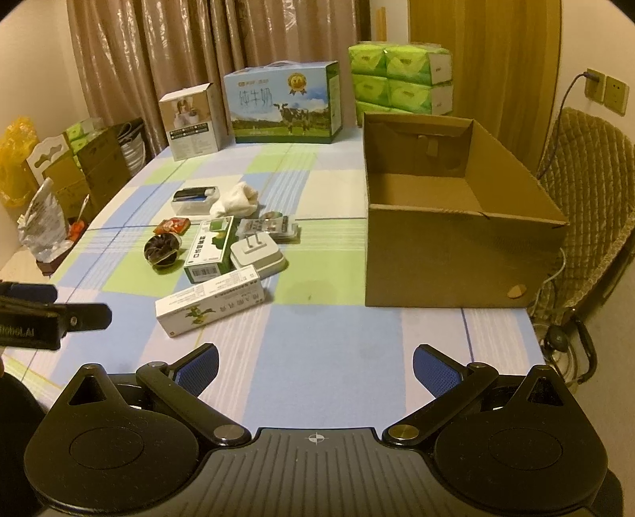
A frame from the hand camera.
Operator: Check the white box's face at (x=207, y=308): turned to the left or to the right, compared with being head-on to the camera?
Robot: To the right.
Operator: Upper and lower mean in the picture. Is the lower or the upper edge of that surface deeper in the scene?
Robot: The lower edge.
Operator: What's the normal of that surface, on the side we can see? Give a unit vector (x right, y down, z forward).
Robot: [0.43, 0.50, -0.75]
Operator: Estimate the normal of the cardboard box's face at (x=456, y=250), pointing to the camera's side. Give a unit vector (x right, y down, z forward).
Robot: [-0.12, 0.66, -0.74]
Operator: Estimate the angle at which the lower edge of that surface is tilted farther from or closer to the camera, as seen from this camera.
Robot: Farther from the camera by 41 degrees.
